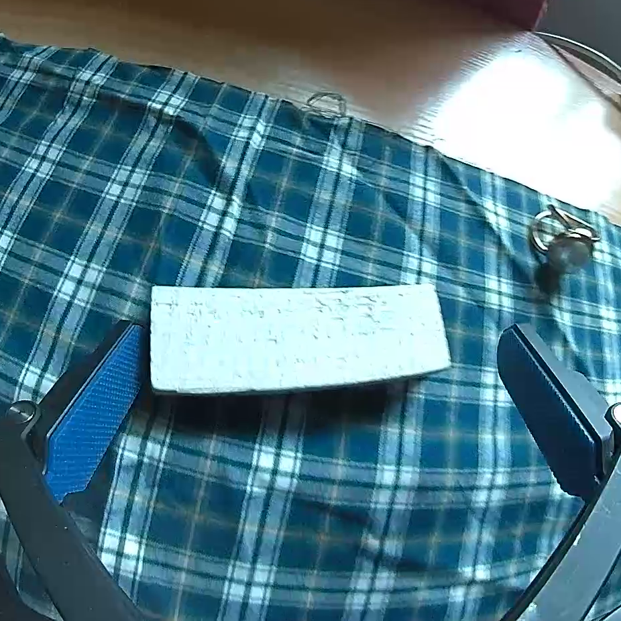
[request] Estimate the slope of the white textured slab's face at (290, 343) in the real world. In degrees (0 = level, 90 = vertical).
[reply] 1 degree
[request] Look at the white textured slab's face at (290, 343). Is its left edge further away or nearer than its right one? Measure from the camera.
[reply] nearer
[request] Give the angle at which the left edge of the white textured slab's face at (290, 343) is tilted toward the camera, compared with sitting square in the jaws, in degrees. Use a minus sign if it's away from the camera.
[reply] 15
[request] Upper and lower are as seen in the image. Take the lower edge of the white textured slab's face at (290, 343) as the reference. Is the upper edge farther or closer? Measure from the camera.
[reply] farther
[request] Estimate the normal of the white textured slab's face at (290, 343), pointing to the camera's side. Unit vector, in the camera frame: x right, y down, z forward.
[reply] [0.25, -0.30, -0.92]
